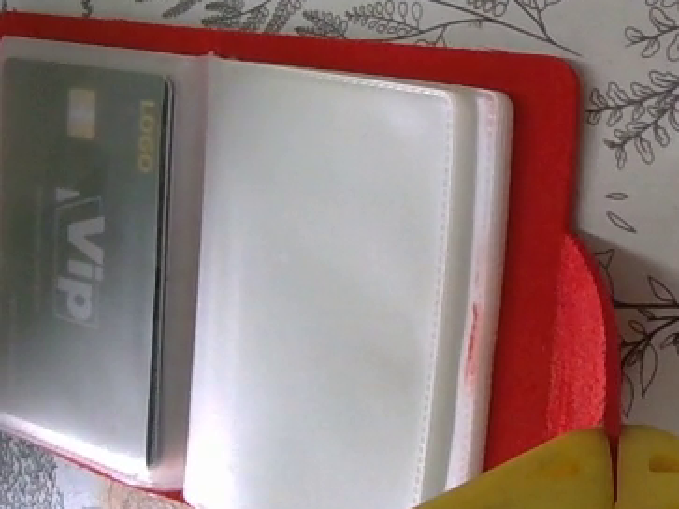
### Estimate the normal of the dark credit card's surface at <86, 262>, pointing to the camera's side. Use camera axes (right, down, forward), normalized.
x=-0.67, y=0.13, z=-0.73

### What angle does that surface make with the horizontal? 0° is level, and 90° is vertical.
1 deg

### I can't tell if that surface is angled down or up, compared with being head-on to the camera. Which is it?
Down

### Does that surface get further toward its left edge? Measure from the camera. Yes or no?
Yes

